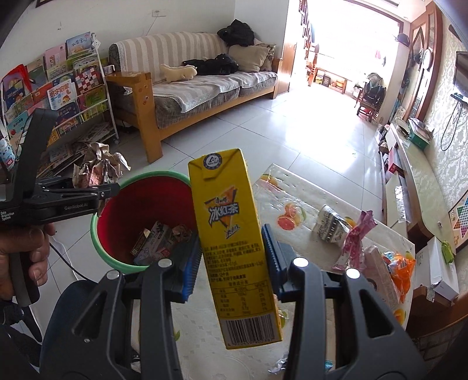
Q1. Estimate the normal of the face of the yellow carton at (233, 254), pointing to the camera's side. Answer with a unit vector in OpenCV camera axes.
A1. x=-0.14, y=-0.28, z=-0.95

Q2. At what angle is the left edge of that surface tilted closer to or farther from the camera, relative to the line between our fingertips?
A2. 9° farther

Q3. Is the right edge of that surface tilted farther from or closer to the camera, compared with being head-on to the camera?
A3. closer

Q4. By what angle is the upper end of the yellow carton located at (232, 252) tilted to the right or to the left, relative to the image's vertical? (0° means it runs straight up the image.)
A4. 12° left

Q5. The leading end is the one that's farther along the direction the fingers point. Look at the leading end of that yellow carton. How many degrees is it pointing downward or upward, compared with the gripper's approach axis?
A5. 55° up

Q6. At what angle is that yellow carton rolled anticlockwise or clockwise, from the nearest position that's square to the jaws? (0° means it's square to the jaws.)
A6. 14° anticlockwise

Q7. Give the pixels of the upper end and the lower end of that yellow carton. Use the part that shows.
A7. (212, 153) and (254, 347)

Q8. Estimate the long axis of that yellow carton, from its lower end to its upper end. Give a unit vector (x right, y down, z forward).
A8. x=-0.20, y=-0.93, z=0.30

